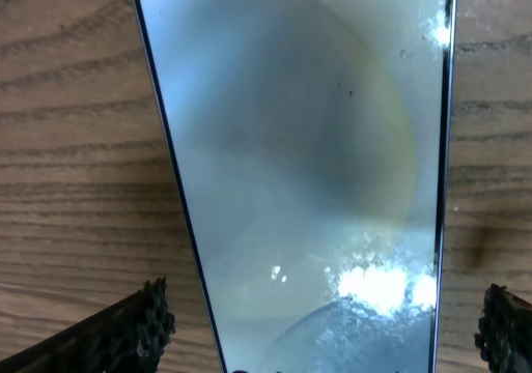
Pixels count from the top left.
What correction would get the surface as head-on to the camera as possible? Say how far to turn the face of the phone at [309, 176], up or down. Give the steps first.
Normal (right, down, forward): [-0.27, 0.35, -0.90]
Result: Turn it 19° up.

